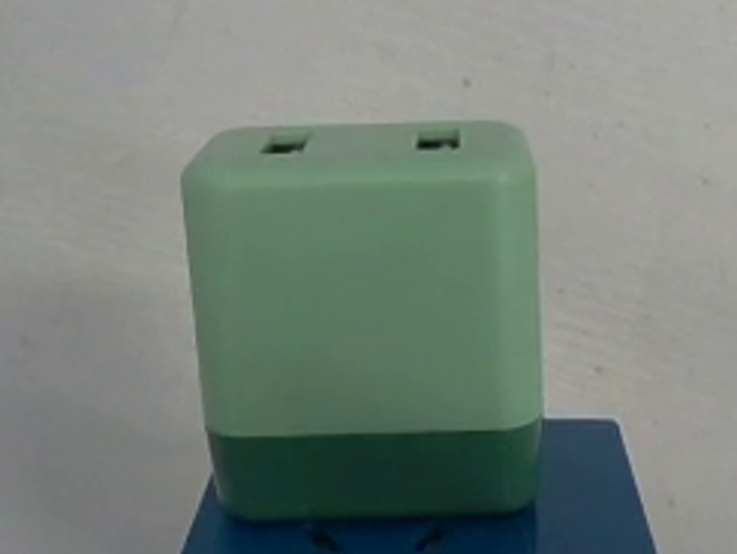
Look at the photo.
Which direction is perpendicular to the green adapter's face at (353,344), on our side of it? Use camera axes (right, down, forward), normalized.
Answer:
(-0.03, 0.24, -0.97)
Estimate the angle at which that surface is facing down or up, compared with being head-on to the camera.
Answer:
Down by 17 degrees.
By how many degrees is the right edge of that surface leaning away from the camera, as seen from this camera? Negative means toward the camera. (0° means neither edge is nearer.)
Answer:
-2
